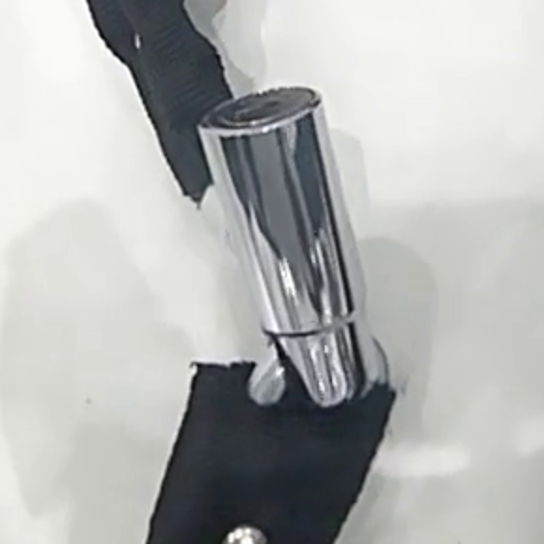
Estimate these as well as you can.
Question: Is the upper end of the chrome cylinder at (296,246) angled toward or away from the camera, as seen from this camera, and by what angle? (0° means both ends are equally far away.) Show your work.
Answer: Ends: upper (252,93); lower (342,404)
Axis, lower to upper (right, down, forward): (-0.26, -0.83, -0.50)
Result: 30 degrees toward the camera

